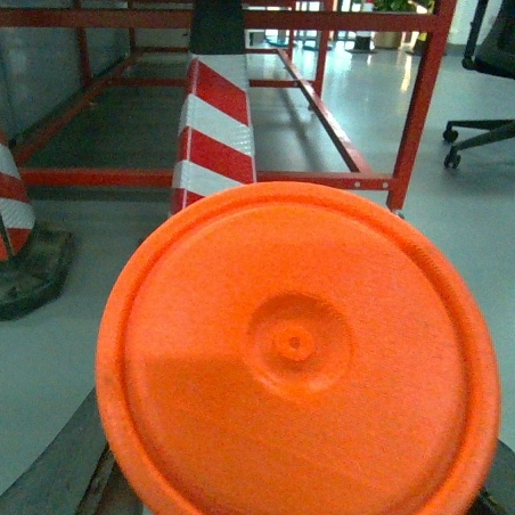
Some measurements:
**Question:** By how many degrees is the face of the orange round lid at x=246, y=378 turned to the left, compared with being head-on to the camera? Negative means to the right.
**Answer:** -4

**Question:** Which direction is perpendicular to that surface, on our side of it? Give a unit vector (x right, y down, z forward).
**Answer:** x=0.09, y=-0.06, z=-0.99

